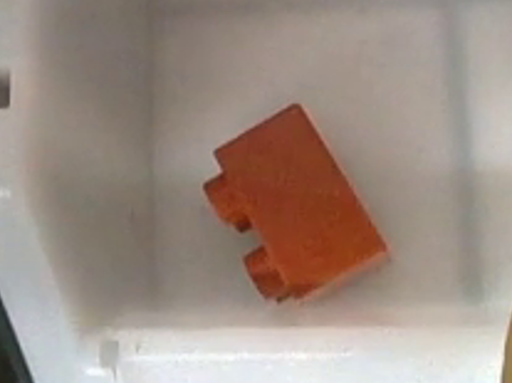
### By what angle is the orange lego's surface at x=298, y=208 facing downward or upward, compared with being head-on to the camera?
Up by 6°.

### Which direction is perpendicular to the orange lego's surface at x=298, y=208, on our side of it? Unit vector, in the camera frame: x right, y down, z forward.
[-0.17, -0.12, -0.98]

